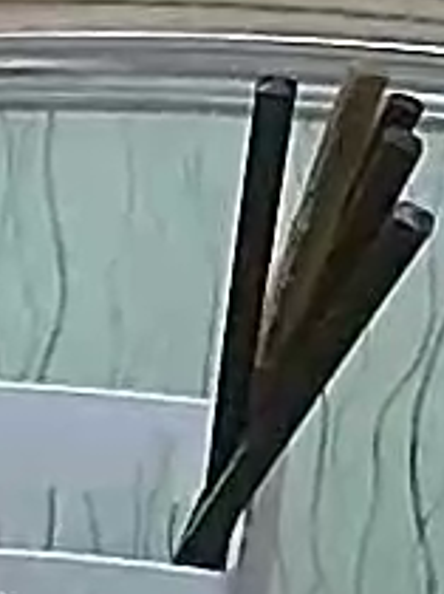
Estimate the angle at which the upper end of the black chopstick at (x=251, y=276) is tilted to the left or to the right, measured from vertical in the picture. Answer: right by 8°
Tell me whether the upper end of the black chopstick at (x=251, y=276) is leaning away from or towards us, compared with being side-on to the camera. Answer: towards
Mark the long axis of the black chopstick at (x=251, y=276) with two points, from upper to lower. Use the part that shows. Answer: (x=279, y=77) and (x=224, y=477)
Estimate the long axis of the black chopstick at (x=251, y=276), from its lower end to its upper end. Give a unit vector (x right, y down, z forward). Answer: x=0.10, y=-0.87, z=-0.48
